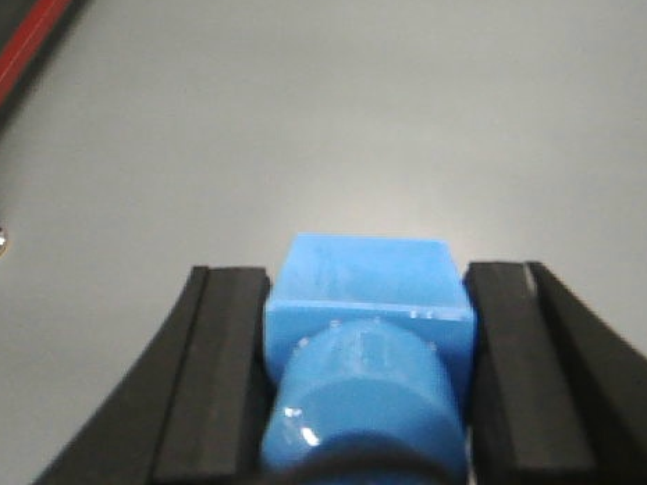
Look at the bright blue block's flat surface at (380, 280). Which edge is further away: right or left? Right.
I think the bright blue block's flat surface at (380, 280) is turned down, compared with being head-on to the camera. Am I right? No.
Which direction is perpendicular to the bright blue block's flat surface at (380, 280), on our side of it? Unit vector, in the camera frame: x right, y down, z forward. x=0.07, y=-0.97, z=-0.23
